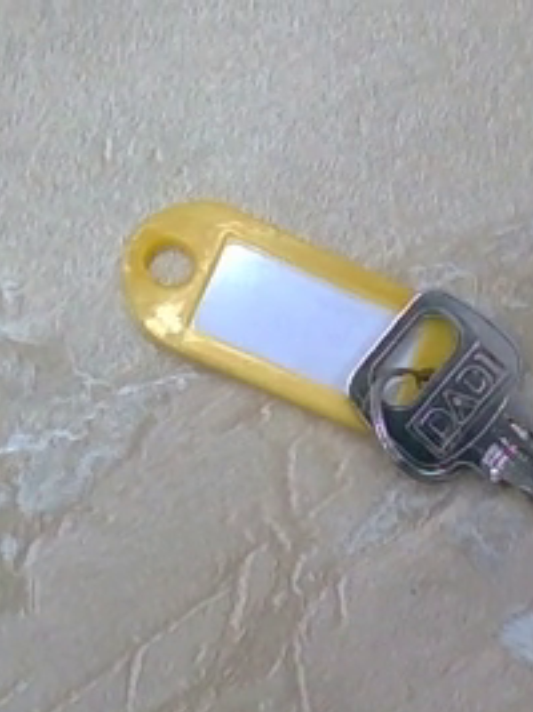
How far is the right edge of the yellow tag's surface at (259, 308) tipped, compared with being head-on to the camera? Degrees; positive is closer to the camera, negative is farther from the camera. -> 1
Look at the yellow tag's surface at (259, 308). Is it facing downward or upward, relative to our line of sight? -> Up
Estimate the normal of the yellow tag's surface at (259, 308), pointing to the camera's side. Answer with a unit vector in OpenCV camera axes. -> (-0.02, -0.28, -0.96)
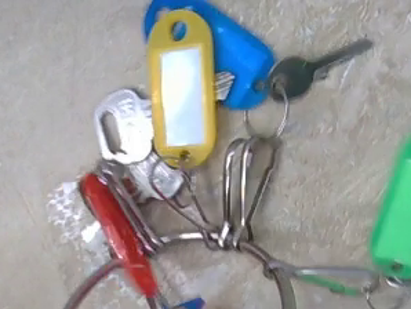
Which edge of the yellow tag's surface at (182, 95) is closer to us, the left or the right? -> Right
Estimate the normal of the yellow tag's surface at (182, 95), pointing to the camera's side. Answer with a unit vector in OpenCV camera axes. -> (-0.17, 0.08, -0.98)
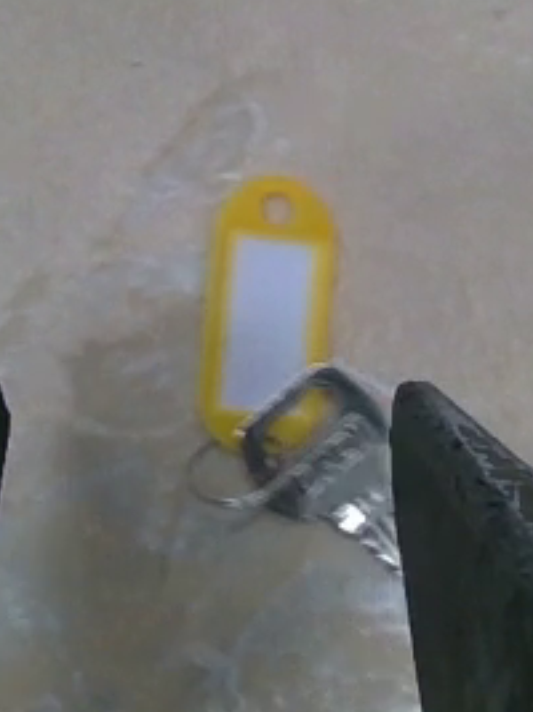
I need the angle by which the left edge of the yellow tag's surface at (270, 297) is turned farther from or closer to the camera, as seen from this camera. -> 8° closer
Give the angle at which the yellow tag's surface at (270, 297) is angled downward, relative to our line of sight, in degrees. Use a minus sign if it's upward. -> -7
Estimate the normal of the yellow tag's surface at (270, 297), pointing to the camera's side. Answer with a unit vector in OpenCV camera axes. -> (0.13, -0.07, -0.99)
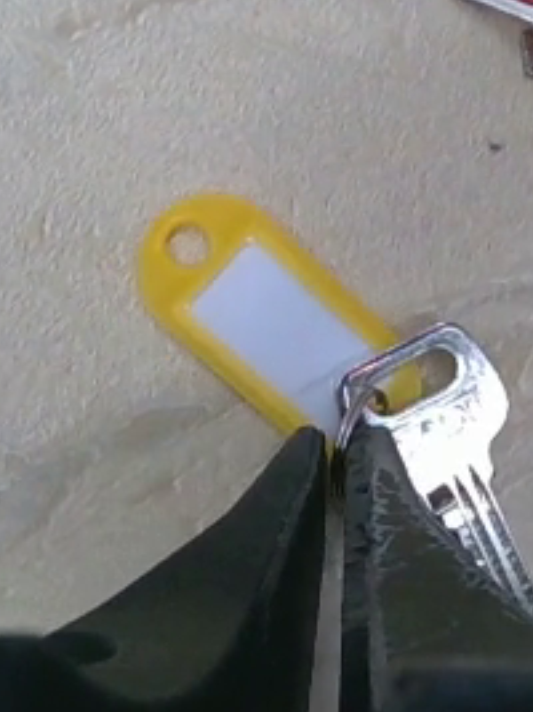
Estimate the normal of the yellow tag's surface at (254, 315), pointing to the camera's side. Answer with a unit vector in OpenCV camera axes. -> (0.13, -0.04, -0.99)
